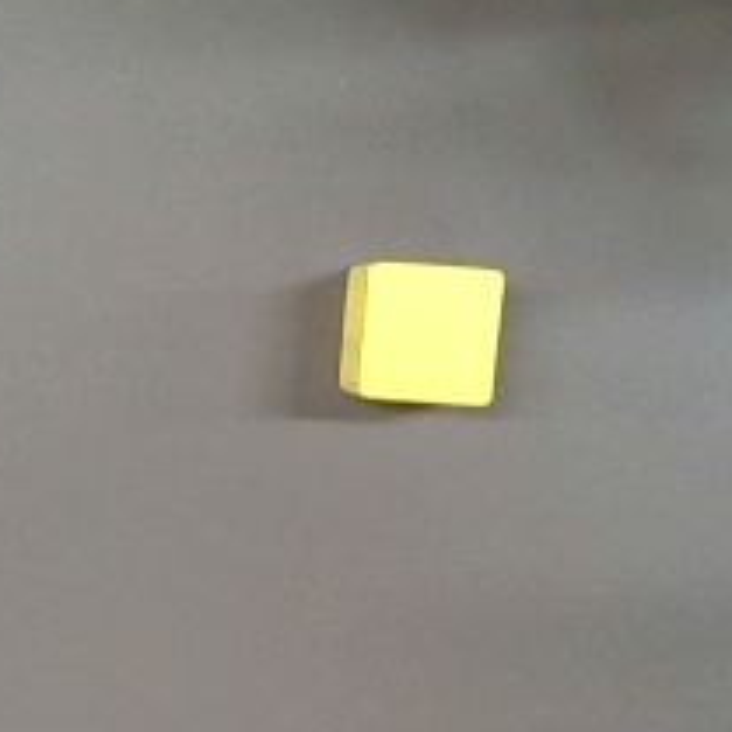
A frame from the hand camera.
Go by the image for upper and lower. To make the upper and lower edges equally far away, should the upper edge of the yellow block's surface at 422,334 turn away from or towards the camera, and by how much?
Turn it towards the camera by 2 degrees.

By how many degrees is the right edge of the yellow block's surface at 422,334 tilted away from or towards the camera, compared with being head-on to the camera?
Away by 13 degrees.

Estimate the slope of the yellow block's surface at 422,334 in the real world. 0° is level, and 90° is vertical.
4 degrees.

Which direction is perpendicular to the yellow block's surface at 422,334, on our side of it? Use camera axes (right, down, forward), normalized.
x=0.19, y=-0.02, z=-0.98

